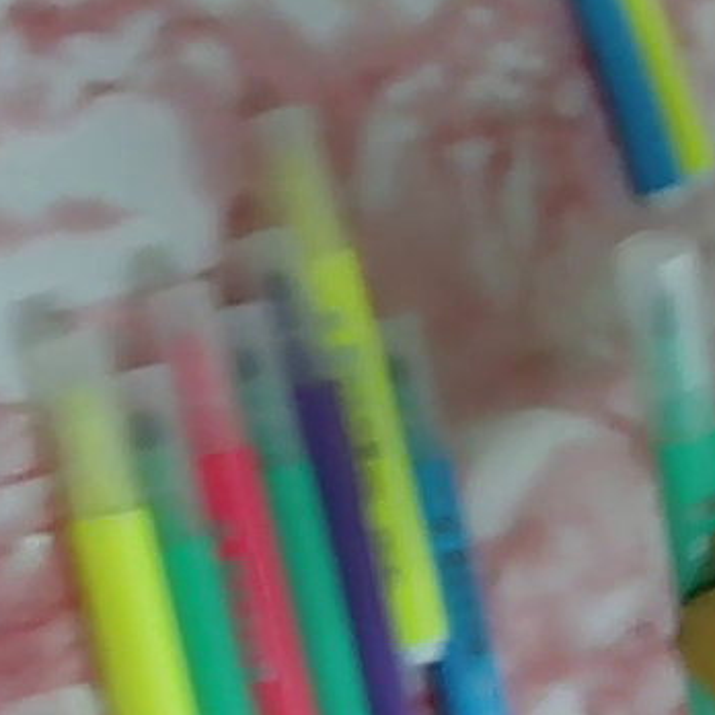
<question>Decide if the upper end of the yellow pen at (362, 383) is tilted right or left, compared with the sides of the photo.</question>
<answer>left</answer>
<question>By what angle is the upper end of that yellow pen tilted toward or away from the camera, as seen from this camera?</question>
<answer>away from the camera by 1 degree</answer>
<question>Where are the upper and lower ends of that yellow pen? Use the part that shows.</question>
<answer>(281, 109) and (434, 658)</answer>
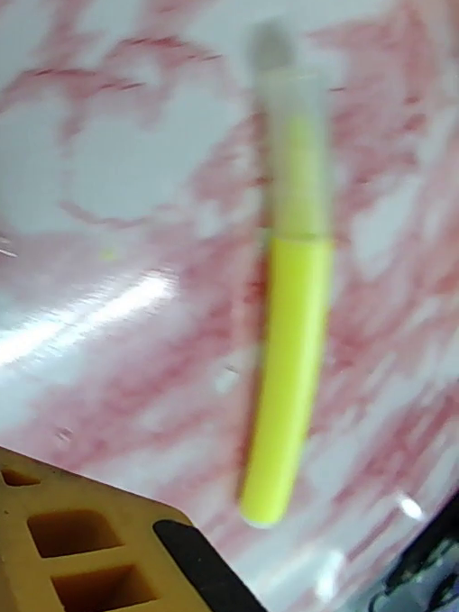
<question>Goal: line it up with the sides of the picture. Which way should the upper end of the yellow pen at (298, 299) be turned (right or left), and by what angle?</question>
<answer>turn it left by 4 degrees</answer>
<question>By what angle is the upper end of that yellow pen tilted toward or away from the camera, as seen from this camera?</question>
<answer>toward the camera by 31 degrees</answer>
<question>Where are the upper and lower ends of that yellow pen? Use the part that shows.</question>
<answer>(291, 67) and (261, 526)</answer>
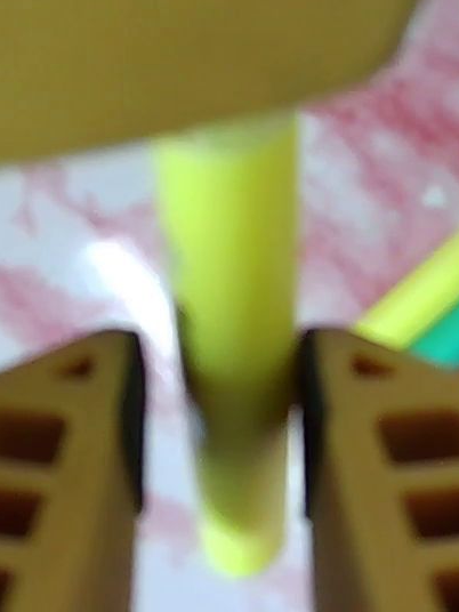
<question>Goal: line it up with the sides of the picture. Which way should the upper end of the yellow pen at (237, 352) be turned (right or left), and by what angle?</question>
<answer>turn it right by 1 degree</answer>
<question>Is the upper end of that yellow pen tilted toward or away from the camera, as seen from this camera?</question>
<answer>toward the camera</answer>
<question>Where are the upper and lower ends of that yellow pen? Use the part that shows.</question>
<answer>(232, 116) and (241, 575)</answer>
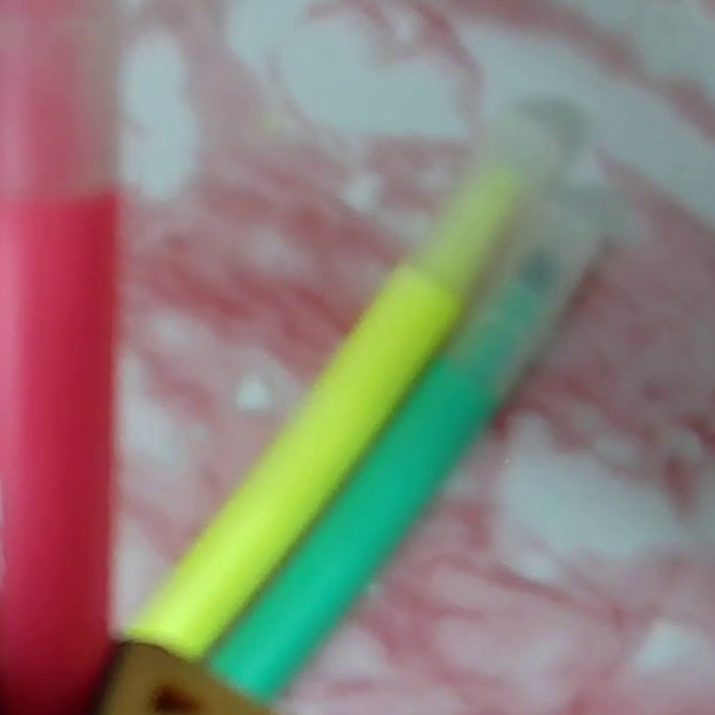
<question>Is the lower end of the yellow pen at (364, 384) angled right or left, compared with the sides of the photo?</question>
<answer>left</answer>
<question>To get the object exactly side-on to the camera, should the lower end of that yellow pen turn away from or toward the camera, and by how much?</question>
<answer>turn it away from the camera by 1 degree</answer>
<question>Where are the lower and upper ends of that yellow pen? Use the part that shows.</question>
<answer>(153, 653) and (549, 97)</answer>
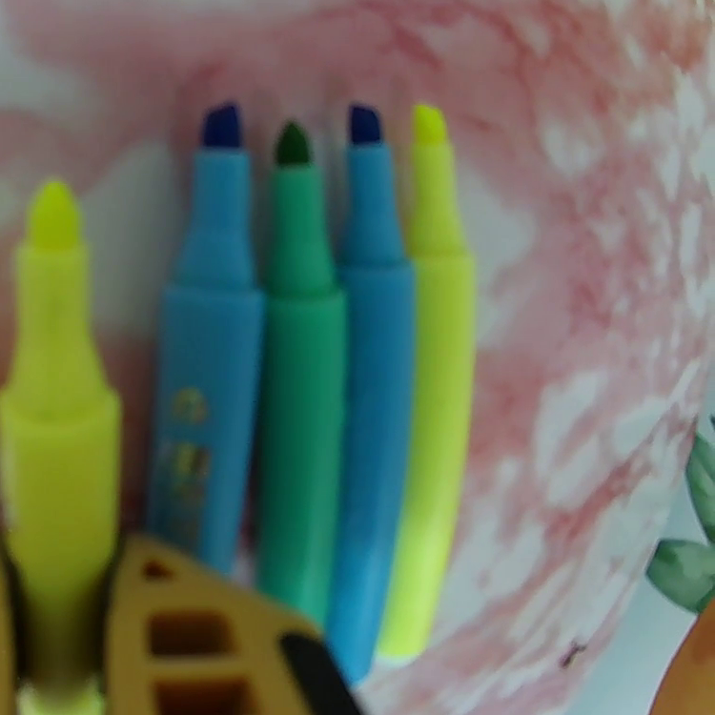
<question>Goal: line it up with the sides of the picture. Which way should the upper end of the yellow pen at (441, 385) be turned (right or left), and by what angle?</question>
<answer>turn it left by 3 degrees</answer>
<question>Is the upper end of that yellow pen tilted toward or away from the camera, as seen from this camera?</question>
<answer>toward the camera</answer>
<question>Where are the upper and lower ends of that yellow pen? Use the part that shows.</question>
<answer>(430, 104) and (400, 658)</answer>
